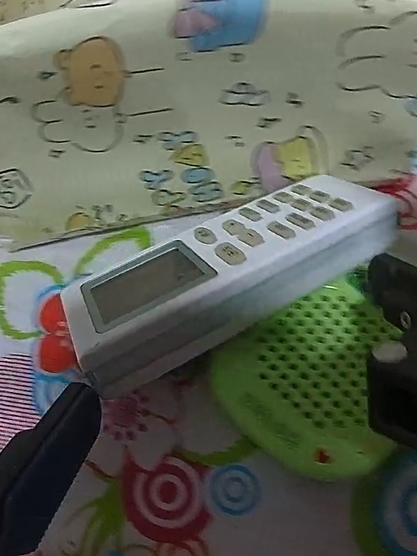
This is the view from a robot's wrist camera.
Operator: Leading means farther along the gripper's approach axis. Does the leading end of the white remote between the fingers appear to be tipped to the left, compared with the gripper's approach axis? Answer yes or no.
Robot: No
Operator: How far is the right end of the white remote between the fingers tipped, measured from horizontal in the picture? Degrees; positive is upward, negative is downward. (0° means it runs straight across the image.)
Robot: 28
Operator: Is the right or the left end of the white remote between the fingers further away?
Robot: Right
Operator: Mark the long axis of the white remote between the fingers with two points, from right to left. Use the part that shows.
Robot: (389,189) and (75,356)
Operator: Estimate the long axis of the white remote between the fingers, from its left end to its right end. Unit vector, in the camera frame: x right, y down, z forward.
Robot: (0.87, -0.46, 0.19)
